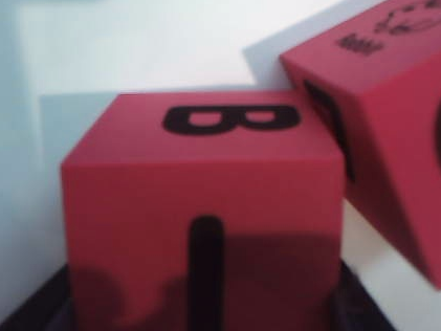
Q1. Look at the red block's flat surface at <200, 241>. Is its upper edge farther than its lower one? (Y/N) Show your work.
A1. Normal (right, down, forward): x=0.02, y=0.35, z=-0.94
Result: N

